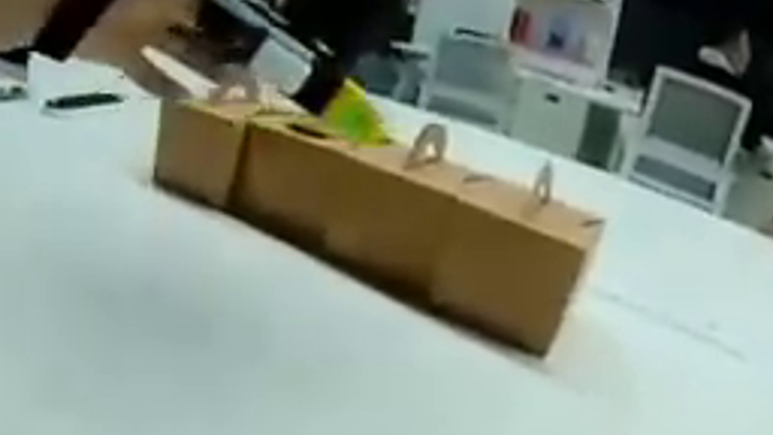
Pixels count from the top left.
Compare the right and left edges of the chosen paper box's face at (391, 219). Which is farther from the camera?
Left
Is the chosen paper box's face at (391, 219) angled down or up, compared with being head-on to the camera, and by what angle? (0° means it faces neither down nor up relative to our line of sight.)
10 degrees down
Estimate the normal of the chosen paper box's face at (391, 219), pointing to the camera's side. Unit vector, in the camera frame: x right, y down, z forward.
x=-0.53, y=0.15, z=-0.83
